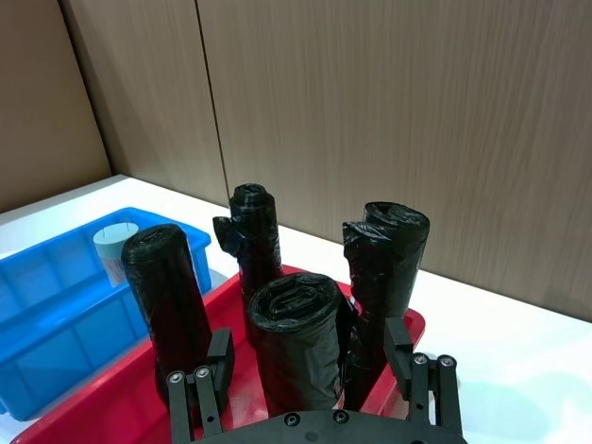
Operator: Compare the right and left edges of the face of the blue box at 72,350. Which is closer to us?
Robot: The left edge.
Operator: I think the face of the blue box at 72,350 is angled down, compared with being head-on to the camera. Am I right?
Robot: Yes.
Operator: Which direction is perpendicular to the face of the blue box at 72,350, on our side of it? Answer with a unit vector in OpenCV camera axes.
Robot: (0.82, 0.28, -0.51)
